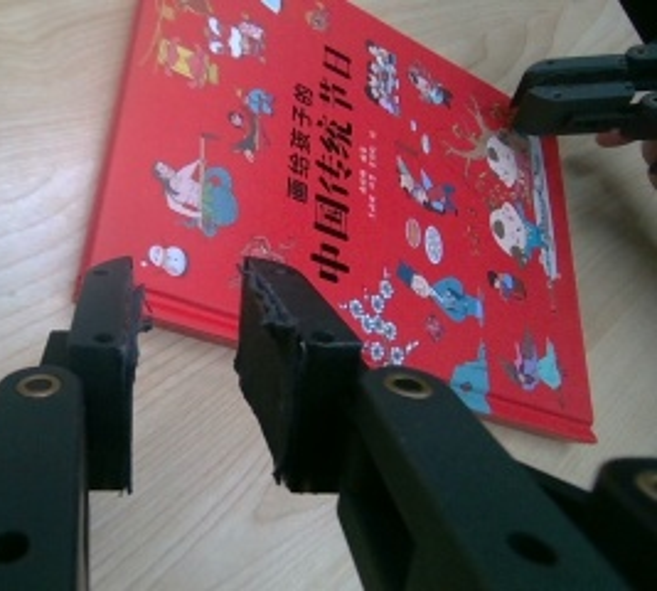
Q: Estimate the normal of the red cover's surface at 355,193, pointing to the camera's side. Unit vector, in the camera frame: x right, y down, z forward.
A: [0.67, -0.25, -0.70]
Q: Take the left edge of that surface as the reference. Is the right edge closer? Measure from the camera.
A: no
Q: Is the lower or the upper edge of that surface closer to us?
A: the lower edge
